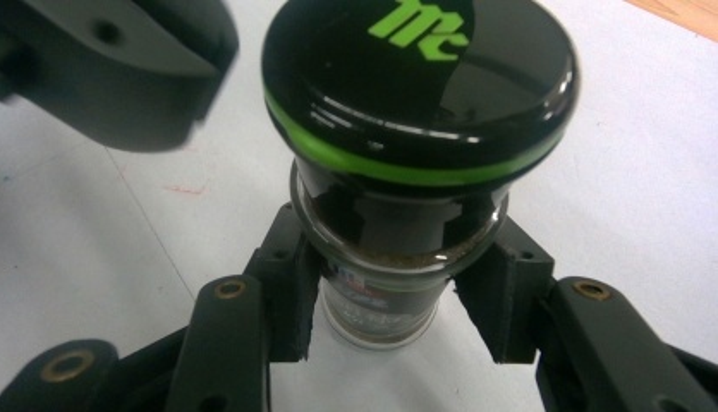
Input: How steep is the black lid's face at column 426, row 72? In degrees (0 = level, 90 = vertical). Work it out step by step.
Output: Normal (right, down, forward): (0.00, -0.51, -0.86)
Up: (0.00, -0.51, -0.86)
Result: 0 degrees
